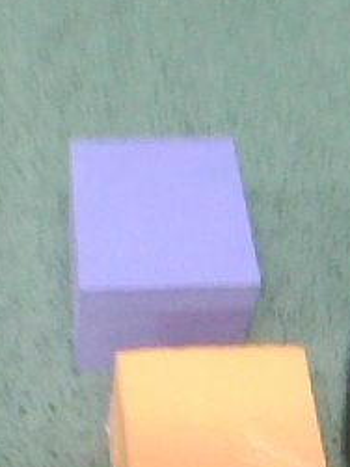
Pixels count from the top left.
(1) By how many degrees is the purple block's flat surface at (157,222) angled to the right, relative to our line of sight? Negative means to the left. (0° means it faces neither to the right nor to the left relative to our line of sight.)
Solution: 6
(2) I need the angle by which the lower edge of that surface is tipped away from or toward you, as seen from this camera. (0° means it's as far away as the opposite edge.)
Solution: 33 degrees toward me
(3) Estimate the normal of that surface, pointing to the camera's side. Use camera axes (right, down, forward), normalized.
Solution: x=0.10, y=-0.53, z=-0.84
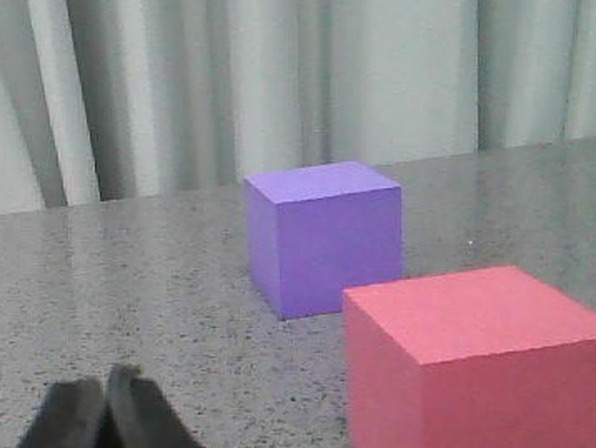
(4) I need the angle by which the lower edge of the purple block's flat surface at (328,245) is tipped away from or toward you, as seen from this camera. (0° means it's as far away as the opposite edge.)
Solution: 19 degrees away from me
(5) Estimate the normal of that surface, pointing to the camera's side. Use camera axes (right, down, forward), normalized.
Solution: x=0.29, y=0.28, z=-0.92
